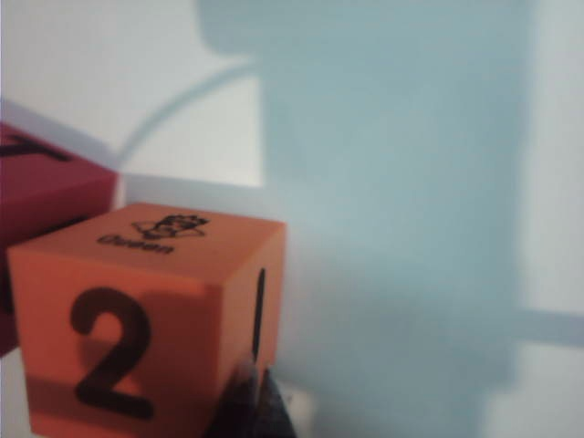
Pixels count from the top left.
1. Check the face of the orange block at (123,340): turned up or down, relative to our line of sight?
down
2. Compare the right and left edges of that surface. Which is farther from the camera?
the left edge
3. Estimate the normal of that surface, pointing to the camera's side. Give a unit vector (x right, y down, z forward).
x=-0.20, y=0.22, z=-0.95
